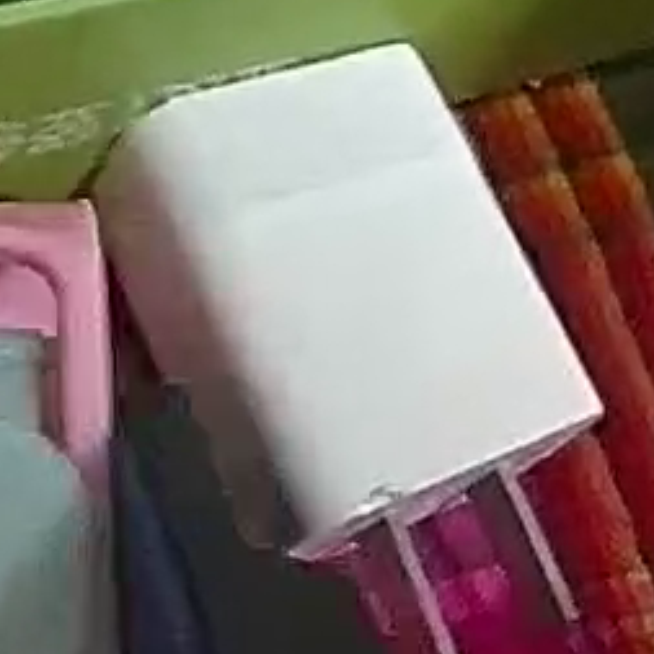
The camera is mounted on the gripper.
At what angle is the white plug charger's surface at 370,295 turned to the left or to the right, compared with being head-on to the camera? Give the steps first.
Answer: Normal (right, down, forward): x=0.42, y=-0.39, z=-0.82
Result: 29 degrees to the right
